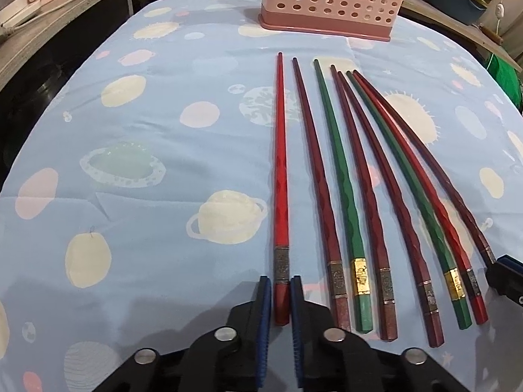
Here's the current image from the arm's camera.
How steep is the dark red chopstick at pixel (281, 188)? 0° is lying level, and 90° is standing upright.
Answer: 0 degrees
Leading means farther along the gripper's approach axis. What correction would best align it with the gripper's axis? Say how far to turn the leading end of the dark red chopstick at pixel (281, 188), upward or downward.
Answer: turn it 48 degrees down
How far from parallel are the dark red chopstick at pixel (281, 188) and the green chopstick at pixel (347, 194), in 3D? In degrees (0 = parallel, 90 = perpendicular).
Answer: 2 degrees
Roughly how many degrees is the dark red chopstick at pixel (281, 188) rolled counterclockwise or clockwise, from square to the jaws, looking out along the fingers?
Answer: 0 degrees
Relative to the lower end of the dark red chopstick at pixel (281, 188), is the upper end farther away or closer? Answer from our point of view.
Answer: farther away
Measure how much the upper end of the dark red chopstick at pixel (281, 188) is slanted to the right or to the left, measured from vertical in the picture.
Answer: 1 degree left
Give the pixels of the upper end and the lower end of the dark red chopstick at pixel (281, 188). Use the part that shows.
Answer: (279, 52) and (282, 325)
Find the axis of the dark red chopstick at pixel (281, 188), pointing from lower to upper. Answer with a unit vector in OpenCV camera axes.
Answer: (0.03, -0.86, 0.52)
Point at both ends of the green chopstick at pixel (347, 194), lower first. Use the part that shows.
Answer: (365, 332) and (314, 59)
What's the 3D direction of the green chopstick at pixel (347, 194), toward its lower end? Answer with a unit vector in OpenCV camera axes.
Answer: (0.00, 0.86, -0.52)
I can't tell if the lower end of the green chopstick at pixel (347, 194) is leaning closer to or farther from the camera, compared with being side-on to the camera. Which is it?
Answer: closer
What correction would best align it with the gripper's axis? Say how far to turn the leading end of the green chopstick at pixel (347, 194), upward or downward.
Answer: turn it 48 degrees down
